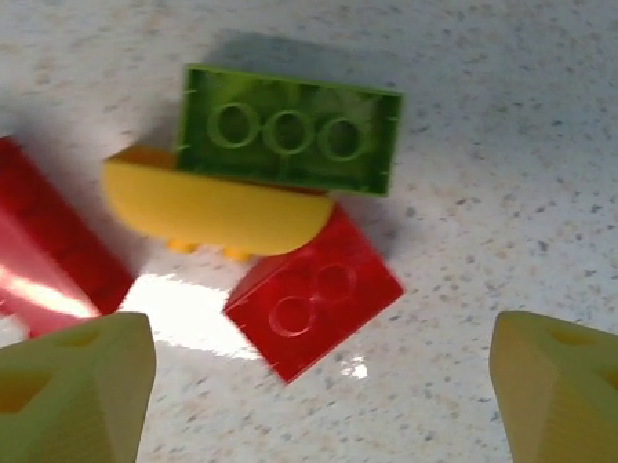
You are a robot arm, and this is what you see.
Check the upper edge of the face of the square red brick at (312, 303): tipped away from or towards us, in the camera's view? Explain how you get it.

Normal (right, down, forward): x=0.01, y=0.28, z=-0.96
Result: towards

